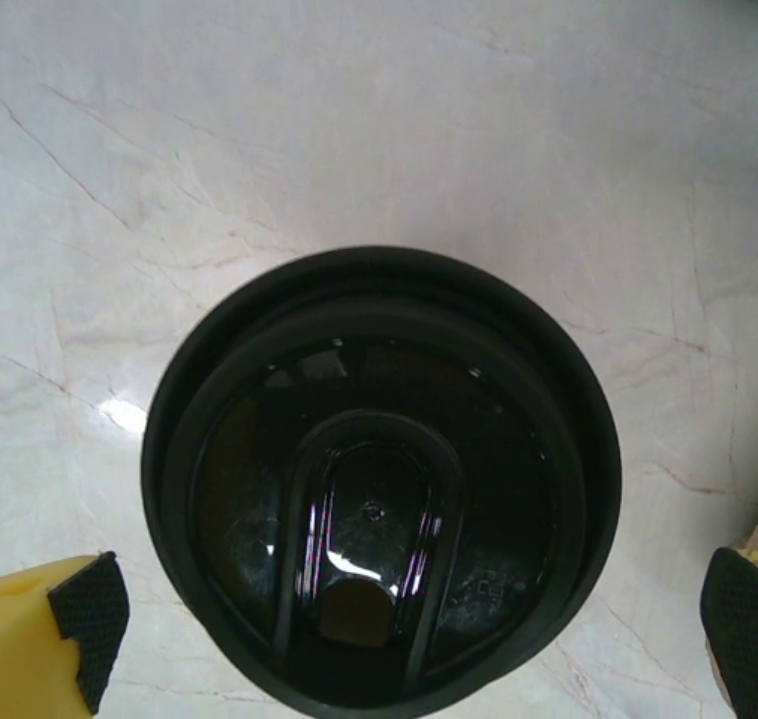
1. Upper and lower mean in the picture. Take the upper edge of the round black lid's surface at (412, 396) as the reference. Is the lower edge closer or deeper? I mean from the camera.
Deeper
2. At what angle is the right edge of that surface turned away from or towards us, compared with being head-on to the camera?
Towards us by 2°
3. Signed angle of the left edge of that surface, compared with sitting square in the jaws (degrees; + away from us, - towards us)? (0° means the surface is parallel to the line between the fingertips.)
2
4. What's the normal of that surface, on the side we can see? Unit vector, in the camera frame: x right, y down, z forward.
x=-0.09, y=0.15, z=-0.98
